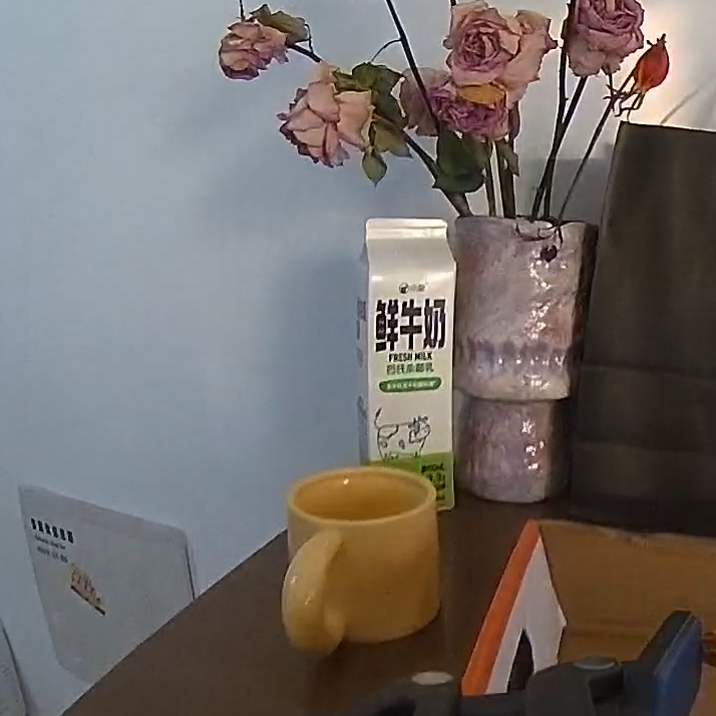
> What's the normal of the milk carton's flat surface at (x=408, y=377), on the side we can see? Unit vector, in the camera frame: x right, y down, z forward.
[0.13, 0.16, -0.98]
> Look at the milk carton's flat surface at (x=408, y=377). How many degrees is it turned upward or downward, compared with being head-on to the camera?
11° down.
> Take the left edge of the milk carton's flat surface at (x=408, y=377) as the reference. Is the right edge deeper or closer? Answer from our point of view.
Deeper.
